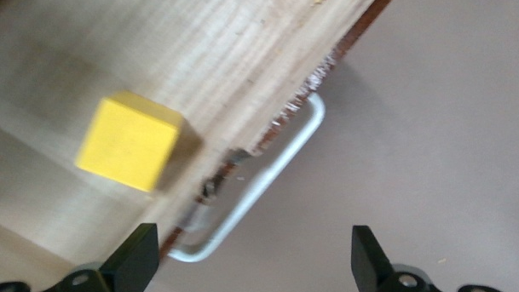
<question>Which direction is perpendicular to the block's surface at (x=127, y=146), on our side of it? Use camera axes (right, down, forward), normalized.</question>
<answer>[0.14, 0.20, -0.97]</answer>
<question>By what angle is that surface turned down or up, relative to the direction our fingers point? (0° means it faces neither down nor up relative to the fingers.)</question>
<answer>Down by 2 degrees</answer>
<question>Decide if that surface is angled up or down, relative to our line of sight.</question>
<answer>Down</answer>
